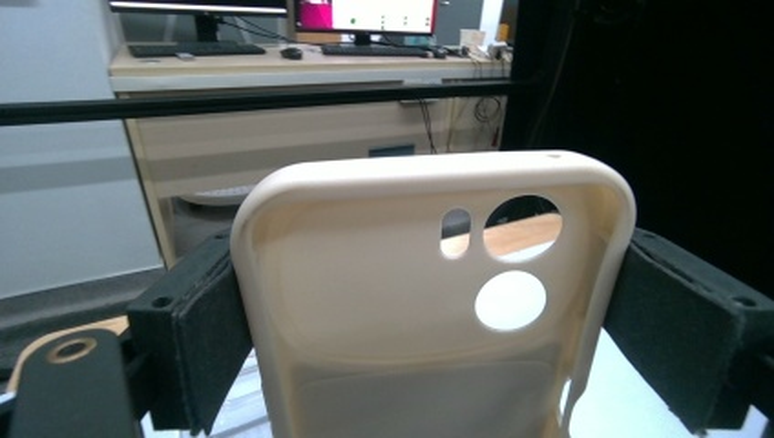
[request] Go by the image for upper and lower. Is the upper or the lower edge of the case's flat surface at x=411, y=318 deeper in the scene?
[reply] The lower edge.
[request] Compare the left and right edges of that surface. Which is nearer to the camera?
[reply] The left edge.
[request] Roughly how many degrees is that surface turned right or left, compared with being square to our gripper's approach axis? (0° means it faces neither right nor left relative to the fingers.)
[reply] Right by 6 degrees.
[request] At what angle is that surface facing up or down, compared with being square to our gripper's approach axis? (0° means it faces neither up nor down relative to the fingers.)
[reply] Down by 5 degrees.
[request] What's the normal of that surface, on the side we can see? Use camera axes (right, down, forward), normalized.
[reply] [0.10, 0.38, -0.92]
